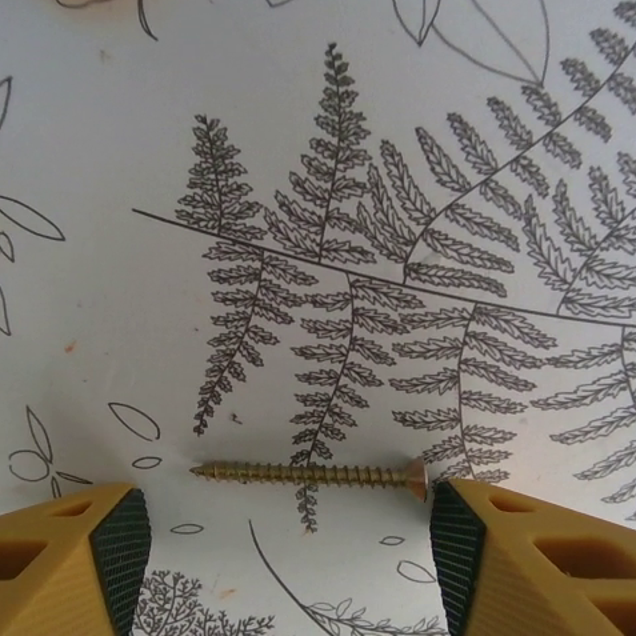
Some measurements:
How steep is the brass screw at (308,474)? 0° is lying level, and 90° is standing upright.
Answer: 0°
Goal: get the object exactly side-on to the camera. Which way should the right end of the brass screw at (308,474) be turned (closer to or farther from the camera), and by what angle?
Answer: Turn it closer to the camera by 5°
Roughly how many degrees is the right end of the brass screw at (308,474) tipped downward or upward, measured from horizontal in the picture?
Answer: Downward by 2°
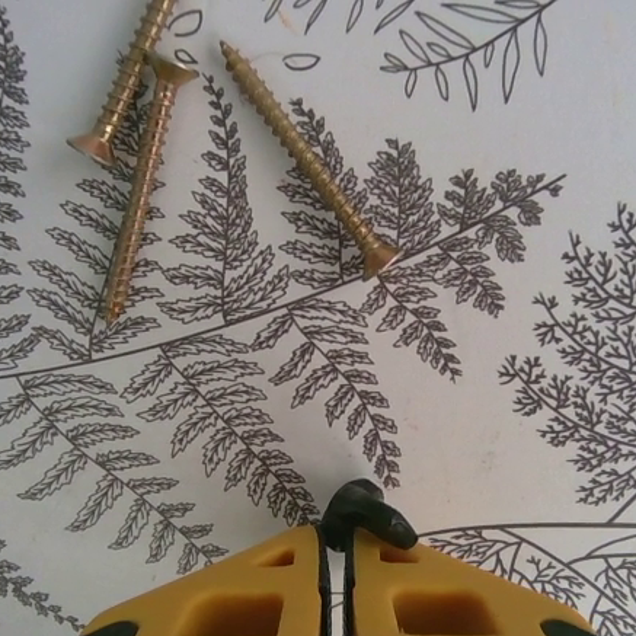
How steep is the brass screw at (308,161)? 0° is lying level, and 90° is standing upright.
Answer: 4°
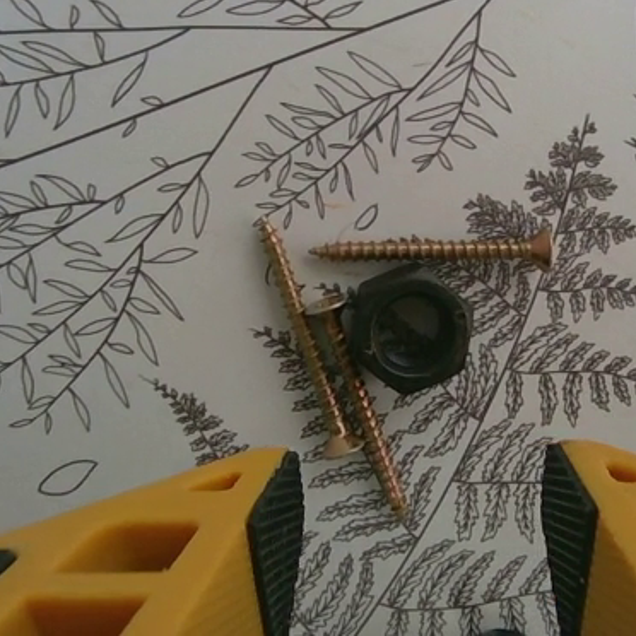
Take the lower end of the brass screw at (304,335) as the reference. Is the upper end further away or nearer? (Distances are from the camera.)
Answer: Nearer
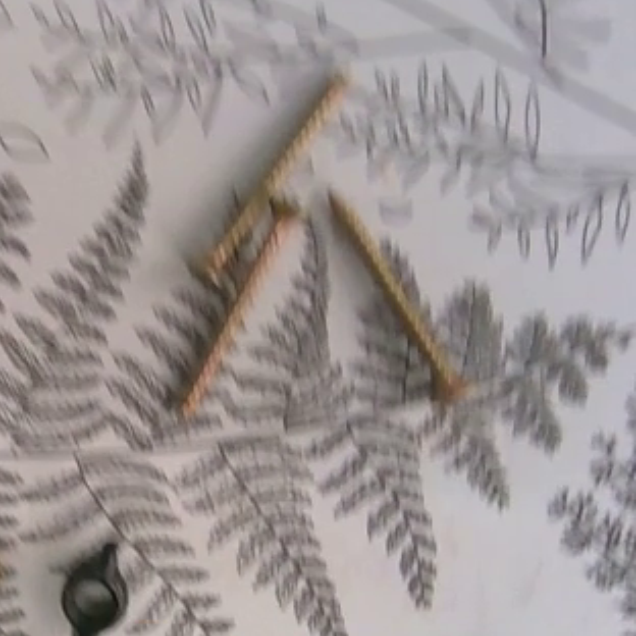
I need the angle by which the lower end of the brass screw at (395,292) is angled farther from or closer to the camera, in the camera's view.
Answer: Farther from the camera by 6°
